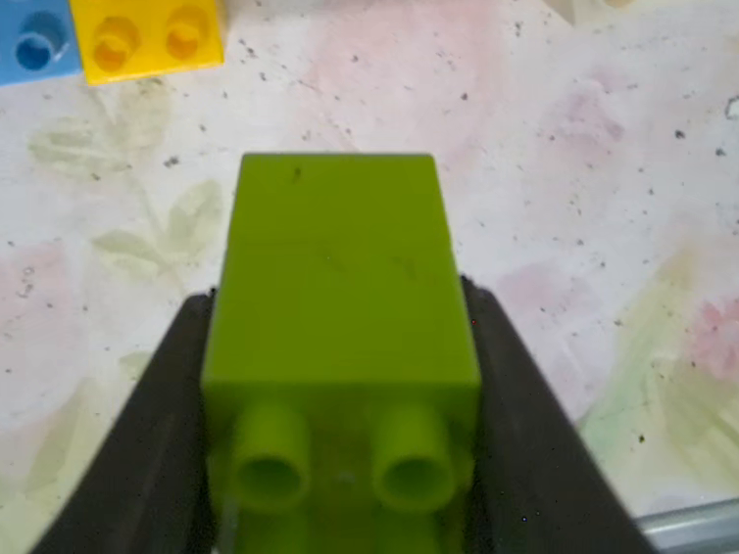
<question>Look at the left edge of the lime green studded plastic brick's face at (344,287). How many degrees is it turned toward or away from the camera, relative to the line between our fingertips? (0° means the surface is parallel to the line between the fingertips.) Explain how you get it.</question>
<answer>Normal (right, down, forward): [0.03, -0.65, -0.76]
Line between the fingertips: [1.00, 0.00, 0.05]
Result: away by 1 deg</answer>
